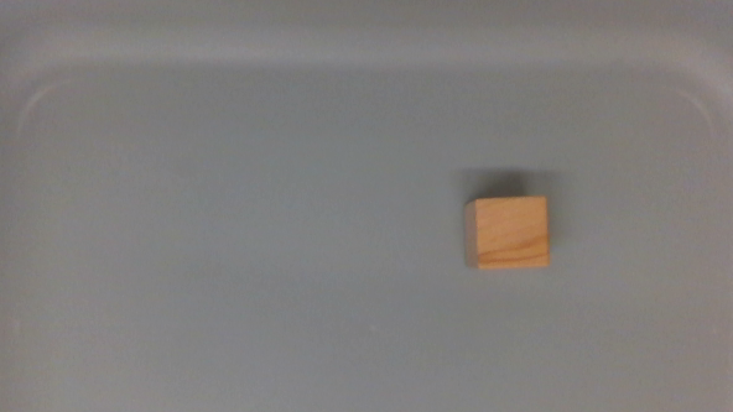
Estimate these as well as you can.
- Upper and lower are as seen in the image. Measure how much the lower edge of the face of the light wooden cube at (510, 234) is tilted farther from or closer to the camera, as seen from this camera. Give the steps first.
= Normal (right, down, forward): [0.04, -0.06, -1.00]
Result: Closer by 1°
